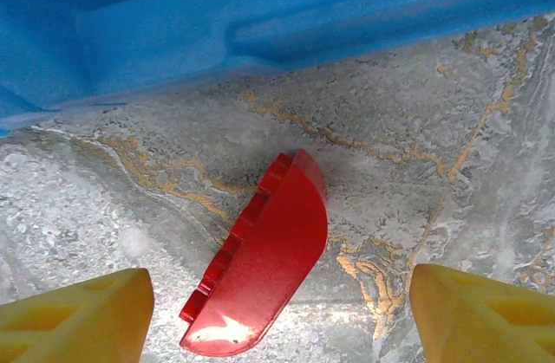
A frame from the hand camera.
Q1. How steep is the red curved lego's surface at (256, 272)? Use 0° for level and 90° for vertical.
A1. 1°

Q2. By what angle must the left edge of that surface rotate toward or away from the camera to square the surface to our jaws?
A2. turn it 7° toward the camera

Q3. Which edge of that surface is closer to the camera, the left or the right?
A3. the right edge

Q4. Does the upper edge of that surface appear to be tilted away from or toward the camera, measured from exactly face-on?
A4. toward the camera

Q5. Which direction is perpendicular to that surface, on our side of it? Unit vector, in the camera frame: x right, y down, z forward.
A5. x=-0.12, y=0.24, z=-0.96

